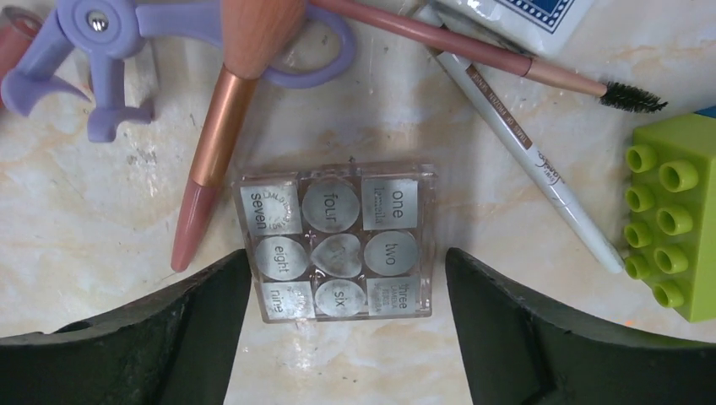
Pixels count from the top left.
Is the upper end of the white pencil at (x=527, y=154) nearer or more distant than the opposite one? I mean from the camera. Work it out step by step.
Ends: upper (x=443, y=48); lower (x=619, y=272)
Axis, lower to upper (right, down, forward): [-0.69, -0.64, -0.33]
Result: Nearer
